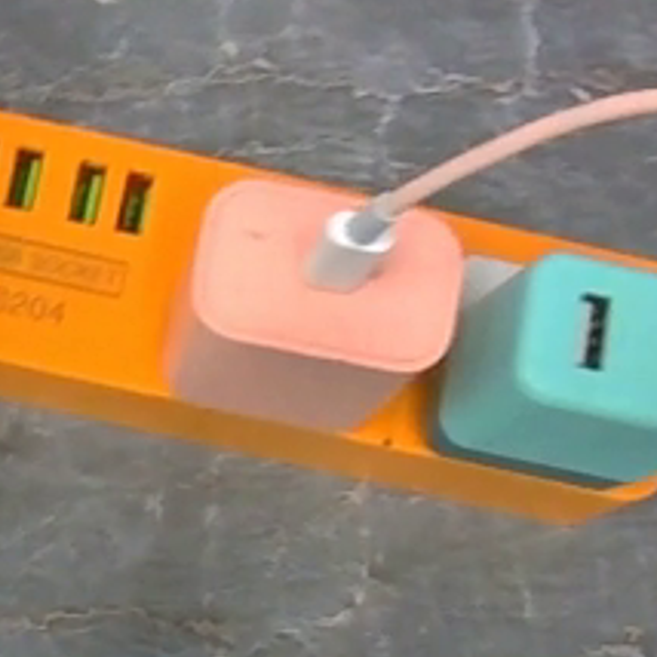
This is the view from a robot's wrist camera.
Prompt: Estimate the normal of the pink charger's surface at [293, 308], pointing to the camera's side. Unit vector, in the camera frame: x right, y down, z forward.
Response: x=0.21, y=-0.25, z=-0.94

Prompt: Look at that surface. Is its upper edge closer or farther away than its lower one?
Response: Farther away.

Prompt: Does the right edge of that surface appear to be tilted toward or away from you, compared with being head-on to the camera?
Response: Away.

